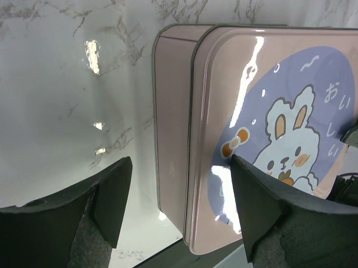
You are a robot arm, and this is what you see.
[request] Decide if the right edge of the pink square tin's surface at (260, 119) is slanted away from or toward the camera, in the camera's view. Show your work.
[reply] Normal (right, down, forward): (0.45, 0.43, -0.78)
Result: Away.
